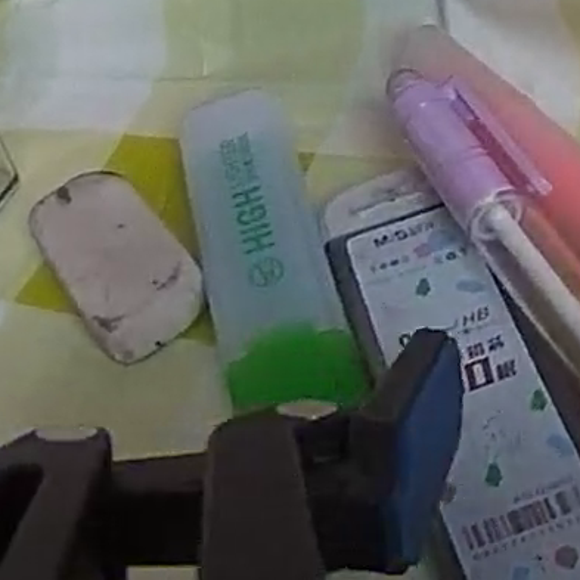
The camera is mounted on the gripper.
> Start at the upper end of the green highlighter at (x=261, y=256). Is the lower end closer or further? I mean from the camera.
closer
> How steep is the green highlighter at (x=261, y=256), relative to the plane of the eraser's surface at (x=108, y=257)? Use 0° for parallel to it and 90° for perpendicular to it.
0 degrees
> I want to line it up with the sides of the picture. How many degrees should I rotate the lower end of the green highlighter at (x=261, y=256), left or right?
turn it 14 degrees left
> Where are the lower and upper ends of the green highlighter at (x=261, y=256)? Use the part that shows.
(x=302, y=414) and (x=224, y=97)
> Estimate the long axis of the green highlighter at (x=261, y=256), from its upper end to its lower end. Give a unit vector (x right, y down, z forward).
x=0.18, y=0.69, z=-0.70
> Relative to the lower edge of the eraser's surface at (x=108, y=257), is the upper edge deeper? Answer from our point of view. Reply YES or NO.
YES
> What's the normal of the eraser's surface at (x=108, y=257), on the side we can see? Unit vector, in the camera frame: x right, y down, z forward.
x=-0.33, y=-0.64, z=-0.70
